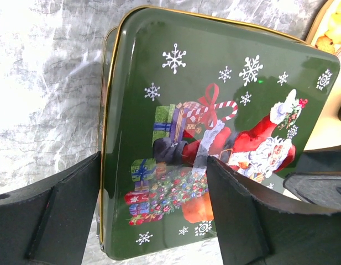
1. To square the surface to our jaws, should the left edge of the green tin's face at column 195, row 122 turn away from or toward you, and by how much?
turn it away from me by 23 degrees
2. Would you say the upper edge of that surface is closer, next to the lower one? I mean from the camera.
yes
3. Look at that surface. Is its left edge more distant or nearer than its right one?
nearer
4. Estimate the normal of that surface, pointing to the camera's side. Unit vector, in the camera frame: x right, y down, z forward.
(0.41, 0.41, -0.82)
